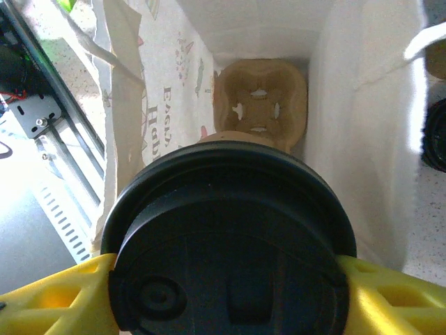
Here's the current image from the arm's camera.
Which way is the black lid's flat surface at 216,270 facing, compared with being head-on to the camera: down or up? down
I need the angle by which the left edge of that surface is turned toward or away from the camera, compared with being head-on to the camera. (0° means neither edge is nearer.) away from the camera by 6 deg
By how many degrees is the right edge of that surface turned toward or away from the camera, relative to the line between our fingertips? toward the camera by 3 deg
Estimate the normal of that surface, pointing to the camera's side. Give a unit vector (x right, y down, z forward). x=-0.06, y=0.29, z=-0.95
